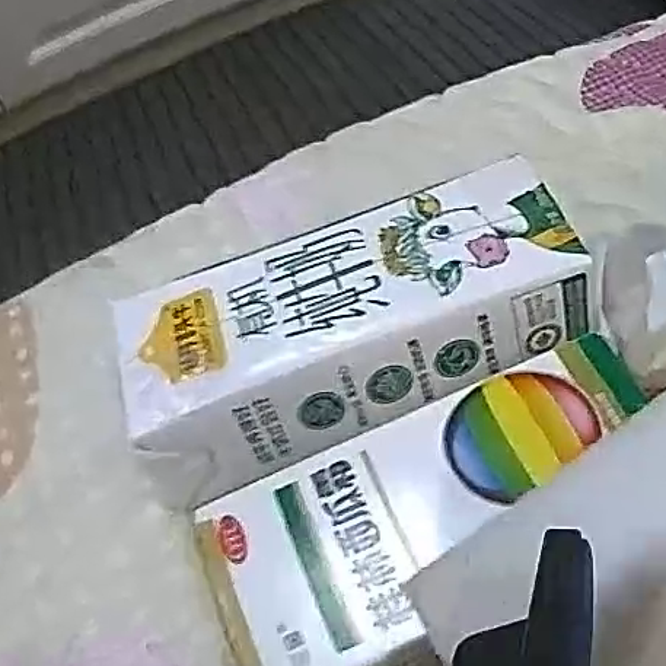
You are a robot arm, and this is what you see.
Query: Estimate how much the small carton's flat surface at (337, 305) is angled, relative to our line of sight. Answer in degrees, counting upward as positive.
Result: 40
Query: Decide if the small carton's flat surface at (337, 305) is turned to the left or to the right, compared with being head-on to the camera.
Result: Left
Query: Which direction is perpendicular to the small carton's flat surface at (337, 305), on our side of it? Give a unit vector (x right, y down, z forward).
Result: (-0.23, -0.60, -0.76)
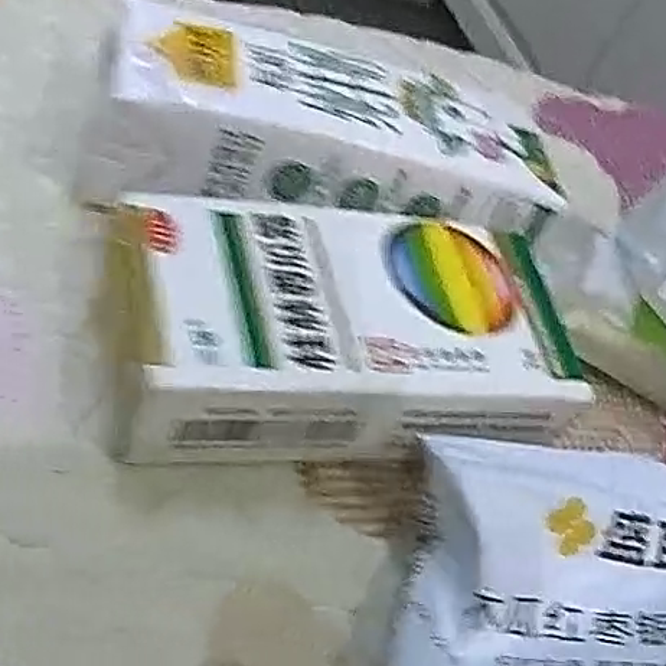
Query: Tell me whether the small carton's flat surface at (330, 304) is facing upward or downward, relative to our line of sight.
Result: Up
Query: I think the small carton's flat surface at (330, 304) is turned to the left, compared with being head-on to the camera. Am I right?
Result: No
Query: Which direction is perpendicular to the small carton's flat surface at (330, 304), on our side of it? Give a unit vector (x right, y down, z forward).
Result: (0.37, -0.59, -0.72)
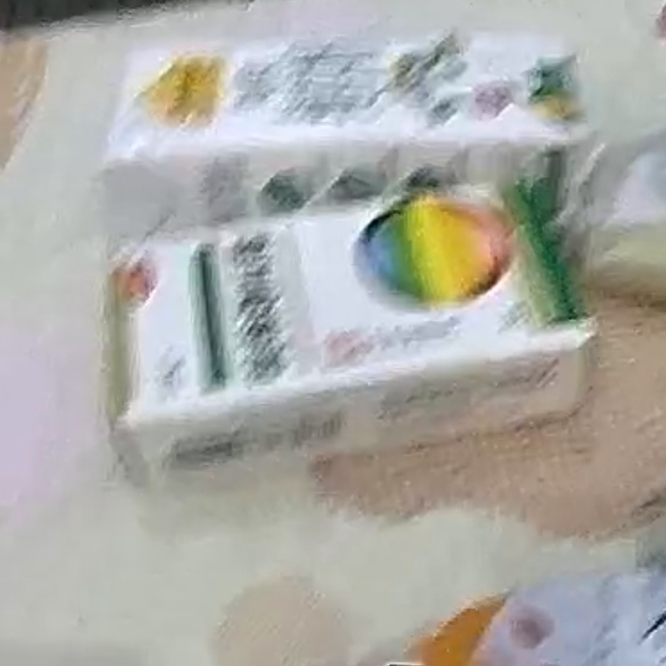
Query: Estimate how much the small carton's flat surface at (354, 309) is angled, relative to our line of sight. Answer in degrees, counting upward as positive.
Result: 39
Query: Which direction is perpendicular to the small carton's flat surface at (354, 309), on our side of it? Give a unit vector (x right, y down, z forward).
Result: (-0.05, -0.62, -0.79)
